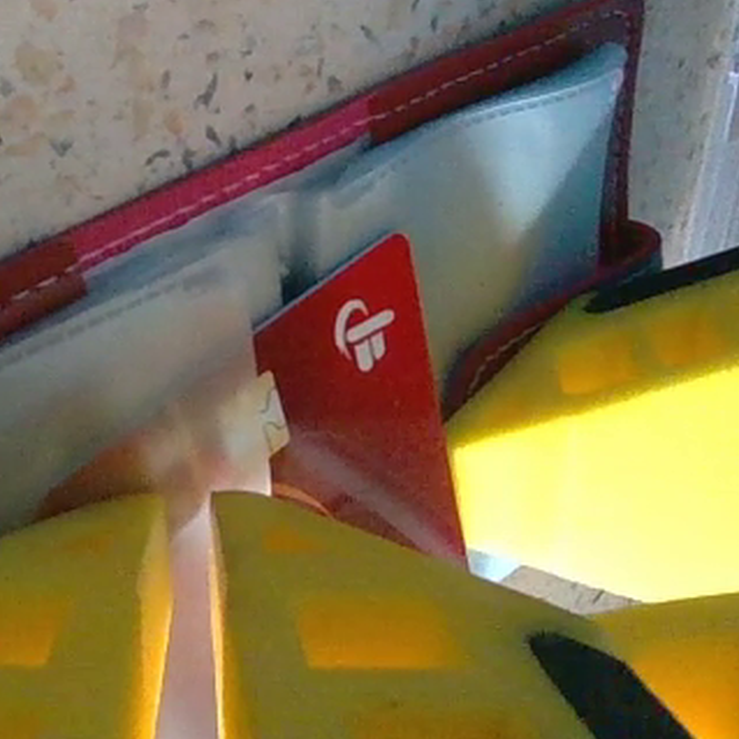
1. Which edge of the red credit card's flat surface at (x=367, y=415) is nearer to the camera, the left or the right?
left
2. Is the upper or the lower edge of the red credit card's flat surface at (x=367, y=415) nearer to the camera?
upper
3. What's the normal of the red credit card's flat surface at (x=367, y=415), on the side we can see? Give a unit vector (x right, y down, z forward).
(0.70, 0.37, -0.61)
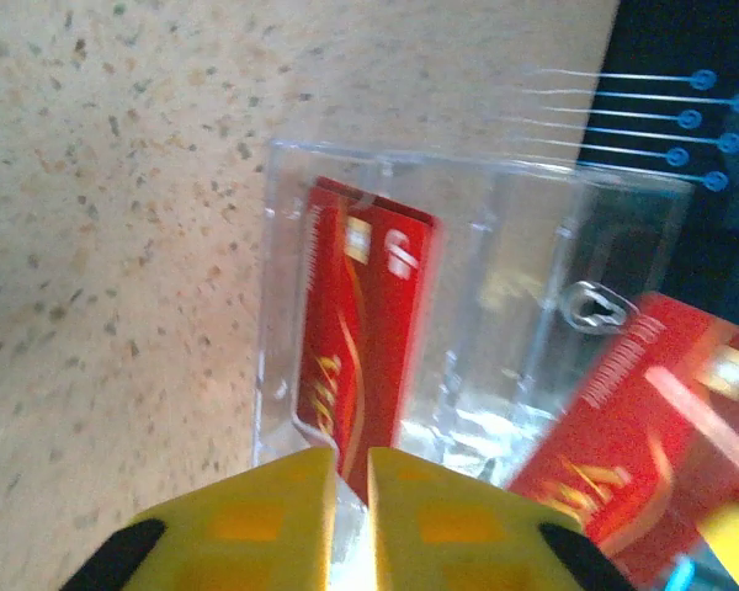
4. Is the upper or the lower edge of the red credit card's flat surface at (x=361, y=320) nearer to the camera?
upper
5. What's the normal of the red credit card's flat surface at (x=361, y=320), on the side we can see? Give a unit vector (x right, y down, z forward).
(-0.68, 0.16, -0.72)
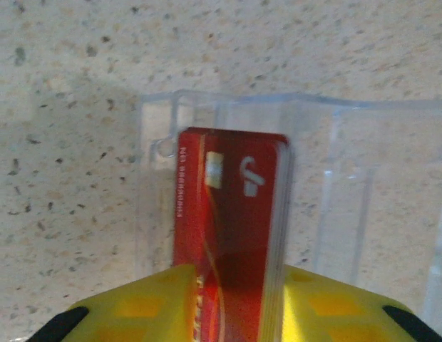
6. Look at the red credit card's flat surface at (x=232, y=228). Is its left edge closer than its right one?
no
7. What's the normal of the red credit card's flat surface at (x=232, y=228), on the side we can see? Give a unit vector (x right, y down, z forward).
(-0.74, 0.03, -0.68)
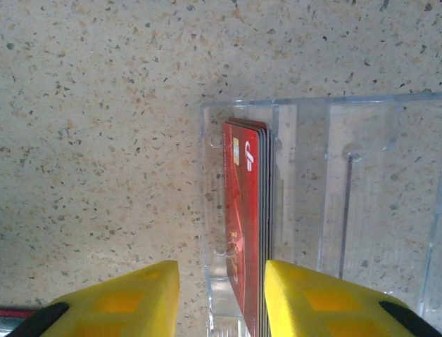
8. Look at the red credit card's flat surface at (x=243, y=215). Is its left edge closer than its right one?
no
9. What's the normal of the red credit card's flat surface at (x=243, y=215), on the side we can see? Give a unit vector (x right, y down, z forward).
(-0.98, 0.07, -0.19)
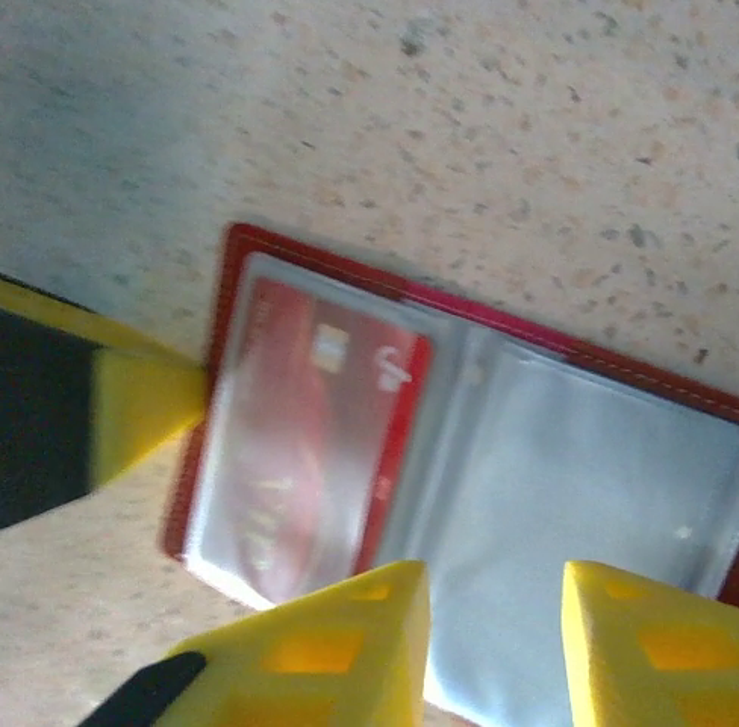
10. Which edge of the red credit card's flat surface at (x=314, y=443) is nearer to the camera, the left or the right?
right
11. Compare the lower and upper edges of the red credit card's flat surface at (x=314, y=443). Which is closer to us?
upper
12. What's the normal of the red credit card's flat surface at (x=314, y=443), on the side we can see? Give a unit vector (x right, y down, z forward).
(-0.54, 0.08, -0.84)
